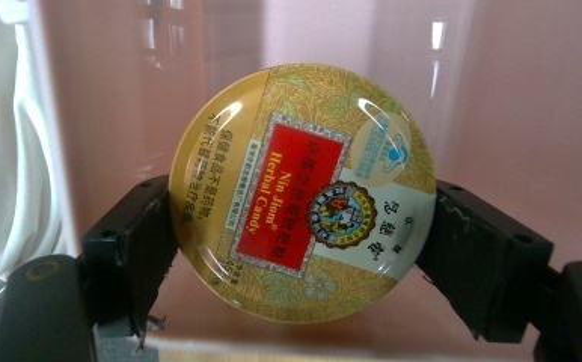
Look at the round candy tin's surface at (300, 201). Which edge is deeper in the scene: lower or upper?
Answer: Lower
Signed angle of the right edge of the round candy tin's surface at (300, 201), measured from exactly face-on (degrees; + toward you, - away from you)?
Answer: -4
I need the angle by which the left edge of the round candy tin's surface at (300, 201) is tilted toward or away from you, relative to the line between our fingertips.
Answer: 3° away
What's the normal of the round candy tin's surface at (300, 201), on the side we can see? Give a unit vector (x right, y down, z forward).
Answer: x=0.05, y=0.20, z=-0.98
